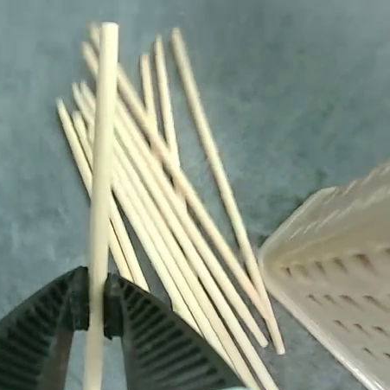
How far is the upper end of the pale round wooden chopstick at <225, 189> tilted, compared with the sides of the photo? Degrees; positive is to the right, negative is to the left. -19
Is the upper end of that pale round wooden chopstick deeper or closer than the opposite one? Deeper
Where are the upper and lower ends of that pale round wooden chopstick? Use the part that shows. <170, 31> and <283, 353>
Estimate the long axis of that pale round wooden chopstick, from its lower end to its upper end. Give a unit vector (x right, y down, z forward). (-0.30, -0.93, 0.20)
